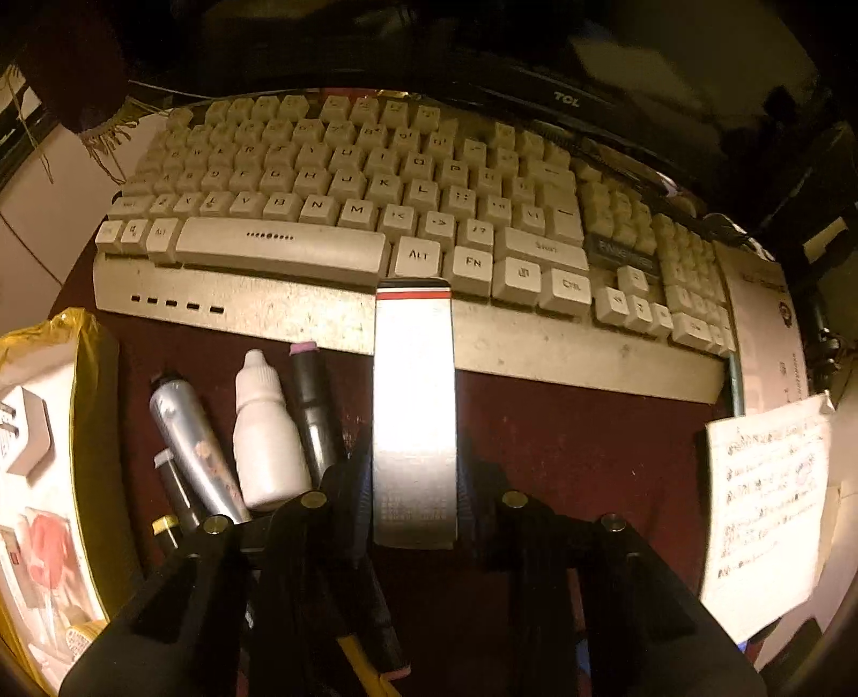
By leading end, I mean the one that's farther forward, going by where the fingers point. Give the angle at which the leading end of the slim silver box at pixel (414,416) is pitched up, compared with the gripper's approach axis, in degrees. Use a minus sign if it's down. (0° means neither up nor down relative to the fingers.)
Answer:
55
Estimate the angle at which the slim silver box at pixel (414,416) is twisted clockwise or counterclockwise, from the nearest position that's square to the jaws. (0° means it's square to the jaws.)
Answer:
counterclockwise by 2°
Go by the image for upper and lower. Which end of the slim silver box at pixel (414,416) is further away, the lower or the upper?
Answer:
upper
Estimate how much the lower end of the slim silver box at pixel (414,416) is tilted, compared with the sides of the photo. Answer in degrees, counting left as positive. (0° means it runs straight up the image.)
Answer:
-2
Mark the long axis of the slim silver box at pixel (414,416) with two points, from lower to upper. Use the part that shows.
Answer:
(419,551) and (409,280)
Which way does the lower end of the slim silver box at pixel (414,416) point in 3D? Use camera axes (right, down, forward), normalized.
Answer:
x=0.05, y=0.94, z=-0.35
